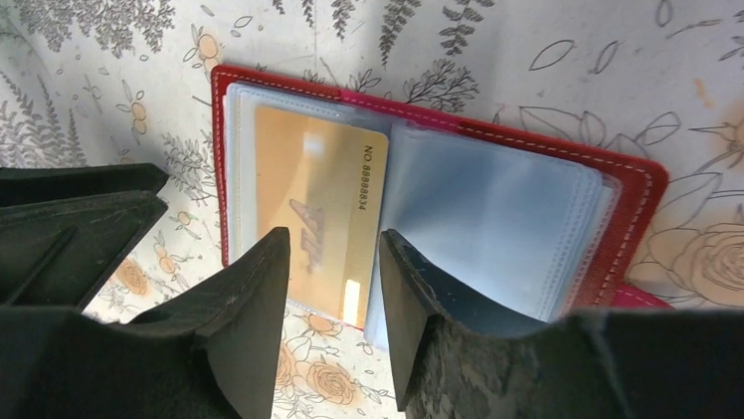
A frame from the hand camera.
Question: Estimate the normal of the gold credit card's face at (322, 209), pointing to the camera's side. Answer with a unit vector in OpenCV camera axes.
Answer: [-0.35, 0.42, -0.84]

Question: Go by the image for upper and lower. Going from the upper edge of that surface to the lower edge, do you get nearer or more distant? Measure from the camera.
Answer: More distant.

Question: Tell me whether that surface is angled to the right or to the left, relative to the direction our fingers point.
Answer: To the left.

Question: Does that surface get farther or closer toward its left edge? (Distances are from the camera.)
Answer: Farther.

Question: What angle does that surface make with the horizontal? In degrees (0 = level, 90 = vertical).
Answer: 3°.

